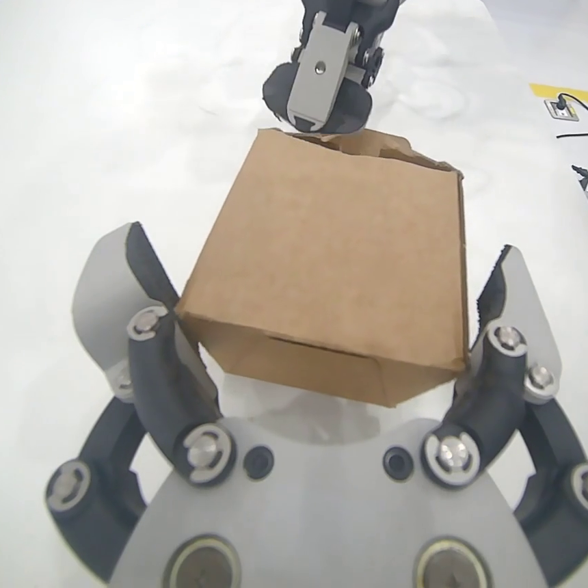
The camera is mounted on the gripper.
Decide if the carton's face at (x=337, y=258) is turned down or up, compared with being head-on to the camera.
Up.
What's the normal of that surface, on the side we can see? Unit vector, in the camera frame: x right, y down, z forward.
[0.01, -0.40, -0.92]
